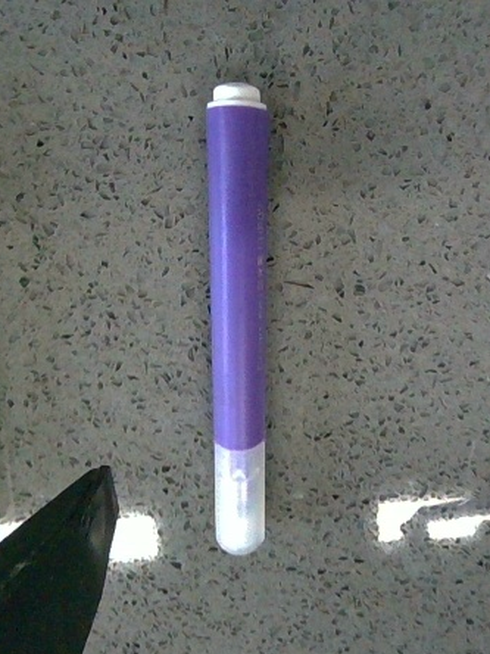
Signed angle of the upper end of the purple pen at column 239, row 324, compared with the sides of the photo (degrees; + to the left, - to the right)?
0

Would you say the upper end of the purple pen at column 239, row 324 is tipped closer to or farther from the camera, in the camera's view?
closer

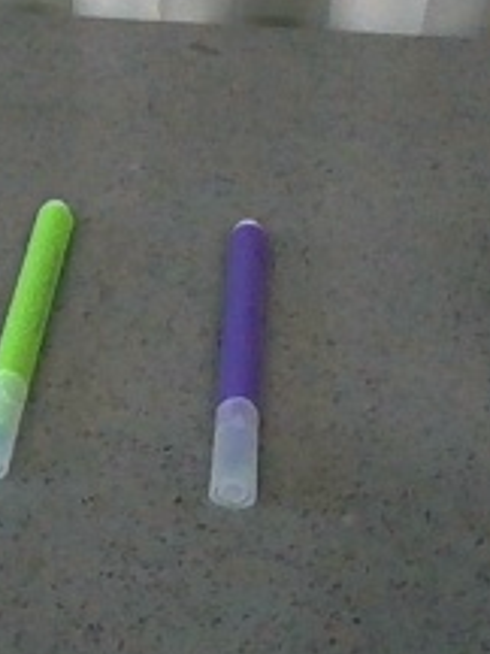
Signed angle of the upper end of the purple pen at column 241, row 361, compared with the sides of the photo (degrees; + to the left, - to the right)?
-4

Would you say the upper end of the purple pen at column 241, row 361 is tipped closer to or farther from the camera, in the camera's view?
farther

